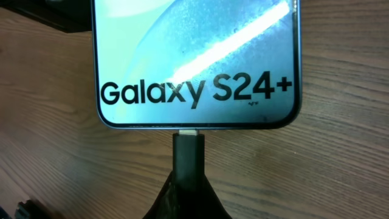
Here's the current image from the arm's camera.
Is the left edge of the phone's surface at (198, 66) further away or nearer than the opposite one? further away
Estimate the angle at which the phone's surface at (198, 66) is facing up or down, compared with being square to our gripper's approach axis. 19° up
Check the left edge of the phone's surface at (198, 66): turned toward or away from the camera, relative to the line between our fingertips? away from the camera
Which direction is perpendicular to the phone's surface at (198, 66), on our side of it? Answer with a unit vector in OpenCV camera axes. [-0.20, 0.10, -0.98]
